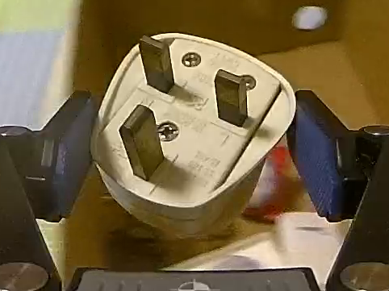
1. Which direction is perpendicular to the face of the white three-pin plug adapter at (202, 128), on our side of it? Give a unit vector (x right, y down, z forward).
x=-0.11, y=-0.42, z=-0.90
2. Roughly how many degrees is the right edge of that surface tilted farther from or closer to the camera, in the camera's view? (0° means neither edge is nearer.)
Closer to the camera by 7°.
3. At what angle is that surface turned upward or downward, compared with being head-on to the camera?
Upward by 27°.
